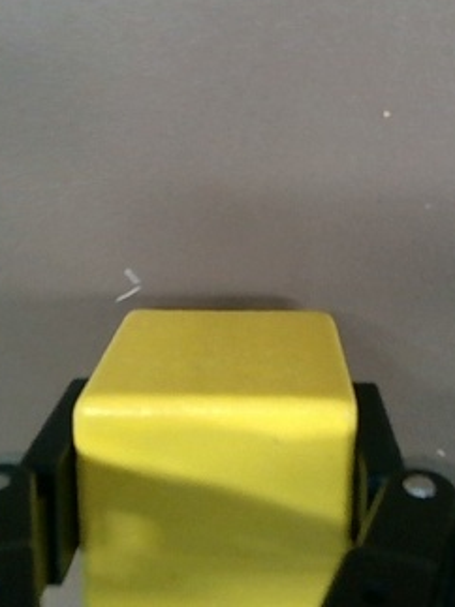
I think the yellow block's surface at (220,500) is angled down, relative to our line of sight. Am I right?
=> Yes
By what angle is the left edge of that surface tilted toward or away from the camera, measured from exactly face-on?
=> Away by 2°
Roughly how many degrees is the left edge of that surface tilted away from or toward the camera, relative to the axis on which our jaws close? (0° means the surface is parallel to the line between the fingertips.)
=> Toward by 2°
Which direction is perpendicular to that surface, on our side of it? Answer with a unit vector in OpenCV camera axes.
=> [-0.03, 0.27, -0.96]
